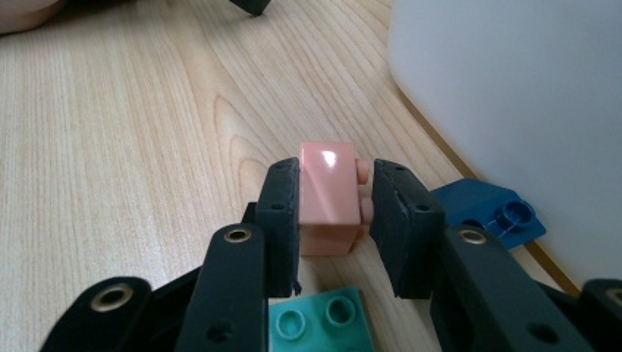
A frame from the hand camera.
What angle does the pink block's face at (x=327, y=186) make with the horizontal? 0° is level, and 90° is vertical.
3 deg.

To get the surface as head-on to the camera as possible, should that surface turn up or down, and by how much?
Turn it down by 32 deg.

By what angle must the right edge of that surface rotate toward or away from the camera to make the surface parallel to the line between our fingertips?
Turn it away from the camera by 1 deg.

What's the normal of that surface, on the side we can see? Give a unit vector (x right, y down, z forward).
(-0.01, -0.56, -0.83)

